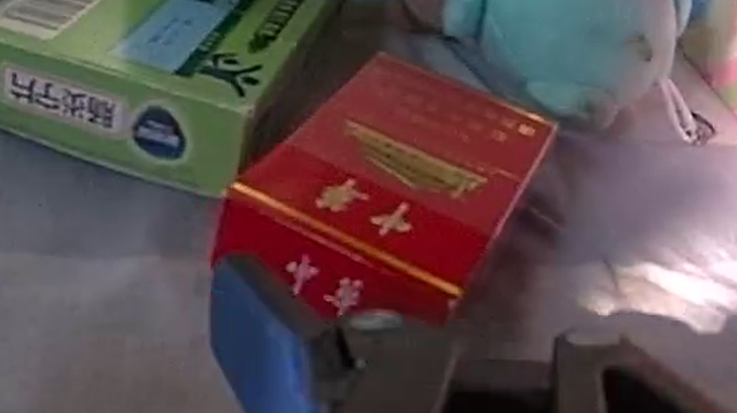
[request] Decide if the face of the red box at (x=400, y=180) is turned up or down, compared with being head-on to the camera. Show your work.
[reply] Normal (right, down, forward): x=0.23, y=-0.78, z=-0.57
Result: Up.
